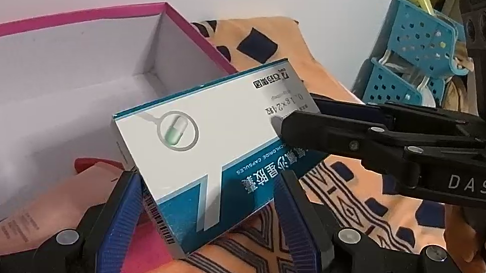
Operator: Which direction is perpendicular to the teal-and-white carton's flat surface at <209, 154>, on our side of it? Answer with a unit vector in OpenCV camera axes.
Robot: x=0.49, y=-0.36, z=-0.79
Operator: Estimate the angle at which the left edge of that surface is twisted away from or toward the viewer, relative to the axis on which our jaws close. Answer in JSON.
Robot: {"direction": "toward", "degrees": 23}
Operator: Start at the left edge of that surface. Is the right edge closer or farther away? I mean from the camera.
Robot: farther away
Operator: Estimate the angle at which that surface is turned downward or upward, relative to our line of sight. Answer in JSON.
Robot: {"direction": "up", "degrees": 20}
